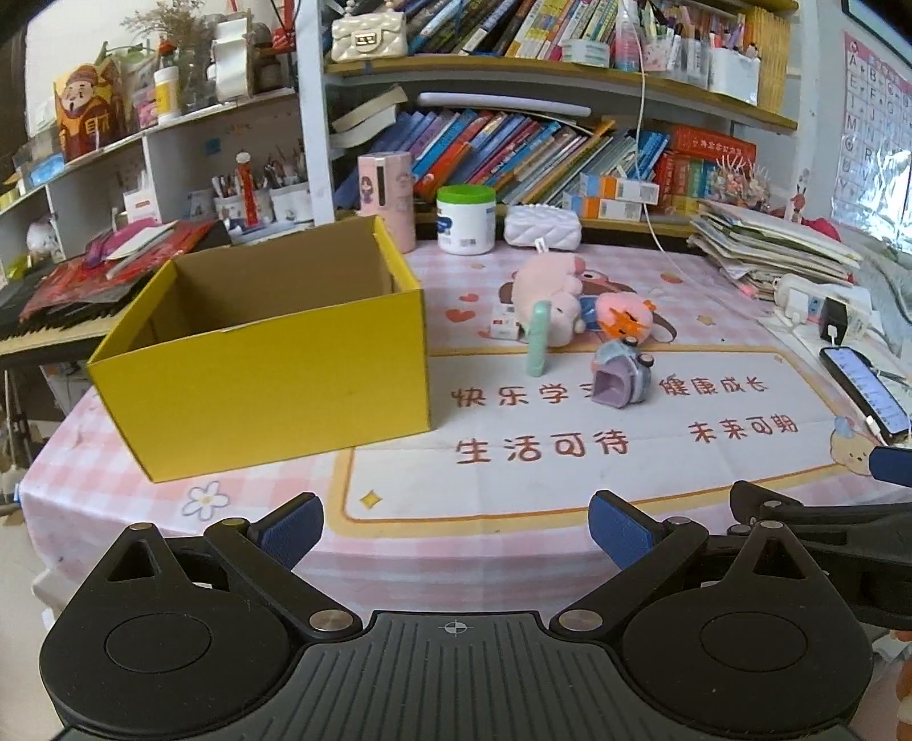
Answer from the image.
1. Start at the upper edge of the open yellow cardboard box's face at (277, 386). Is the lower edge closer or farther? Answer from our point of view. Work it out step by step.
Normal (right, down, forward): x=0.29, y=0.55, z=-0.78
Result: farther
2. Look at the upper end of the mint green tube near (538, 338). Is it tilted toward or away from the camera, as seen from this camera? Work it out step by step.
Ends: upper (541, 299); lower (534, 377)
Axis, lower to upper (right, down, forward): x=0.00, y=-0.86, z=-0.51
Result: toward
